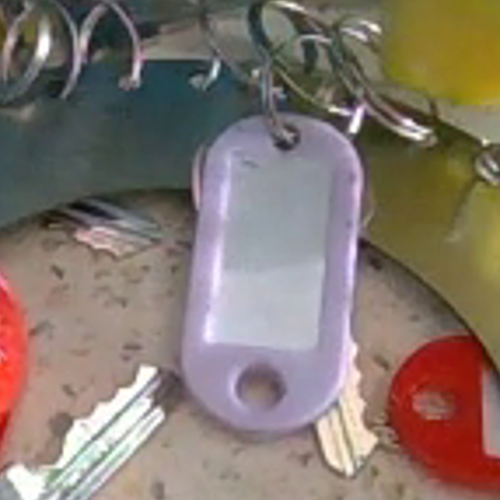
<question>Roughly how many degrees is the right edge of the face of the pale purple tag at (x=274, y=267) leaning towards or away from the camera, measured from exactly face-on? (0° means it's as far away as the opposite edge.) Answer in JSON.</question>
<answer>{"direction": "none", "degrees": 0}</answer>
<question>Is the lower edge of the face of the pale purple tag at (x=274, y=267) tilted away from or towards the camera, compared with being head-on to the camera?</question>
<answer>towards</answer>
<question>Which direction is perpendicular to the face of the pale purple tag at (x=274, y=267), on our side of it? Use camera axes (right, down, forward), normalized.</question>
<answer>(-0.01, -0.53, -0.85)</answer>
